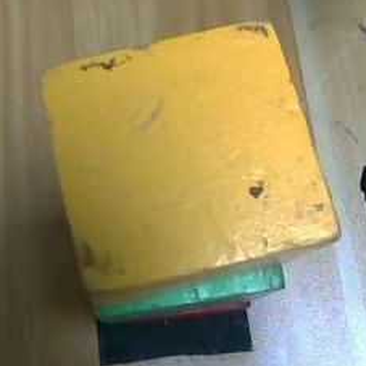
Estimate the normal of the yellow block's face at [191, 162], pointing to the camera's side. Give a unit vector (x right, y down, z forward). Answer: (0.05, -0.26, -0.96)
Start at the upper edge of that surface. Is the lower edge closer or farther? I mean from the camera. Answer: Closer.
